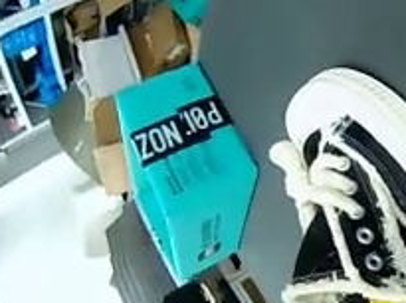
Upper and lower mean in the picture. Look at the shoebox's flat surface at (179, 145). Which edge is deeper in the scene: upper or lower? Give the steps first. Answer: Normal (right, down, forward): (0.05, -0.52, -0.85)
Result: upper
